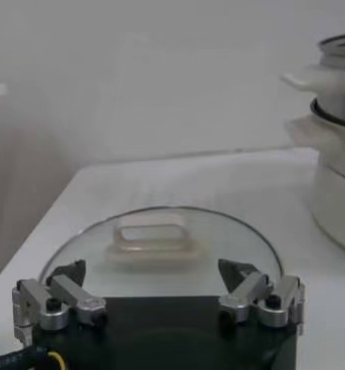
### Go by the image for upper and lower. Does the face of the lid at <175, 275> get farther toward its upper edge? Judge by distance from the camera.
Yes

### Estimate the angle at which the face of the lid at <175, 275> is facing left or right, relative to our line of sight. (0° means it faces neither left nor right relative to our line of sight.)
8 deg left

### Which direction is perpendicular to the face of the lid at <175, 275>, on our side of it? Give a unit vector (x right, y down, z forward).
[-0.10, -0.90, -0.43]

